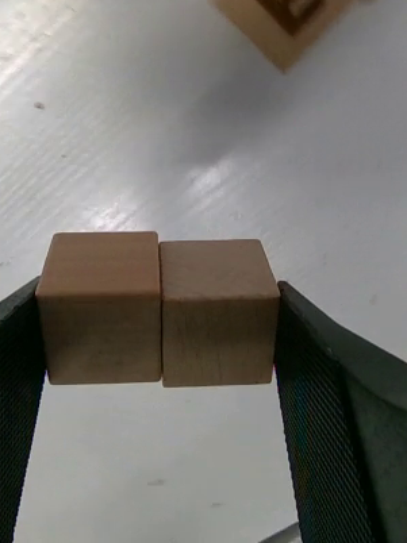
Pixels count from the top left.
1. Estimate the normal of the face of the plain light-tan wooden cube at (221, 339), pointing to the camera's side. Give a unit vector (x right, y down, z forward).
x=0.11, y=0.52, z=-0.85
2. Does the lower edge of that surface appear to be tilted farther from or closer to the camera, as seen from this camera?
Farther
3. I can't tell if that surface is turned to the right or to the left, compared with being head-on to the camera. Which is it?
Right
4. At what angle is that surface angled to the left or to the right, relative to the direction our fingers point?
Right by 6 deg
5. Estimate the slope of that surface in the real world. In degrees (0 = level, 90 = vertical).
4 deg
